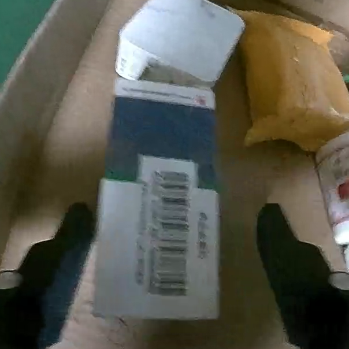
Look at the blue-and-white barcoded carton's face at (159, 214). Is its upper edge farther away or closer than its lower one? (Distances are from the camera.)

farther away

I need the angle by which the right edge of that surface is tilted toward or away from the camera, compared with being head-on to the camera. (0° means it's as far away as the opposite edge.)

away by 6°

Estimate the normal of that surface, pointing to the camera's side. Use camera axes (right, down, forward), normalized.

(0.14, -0.36, -0.92)

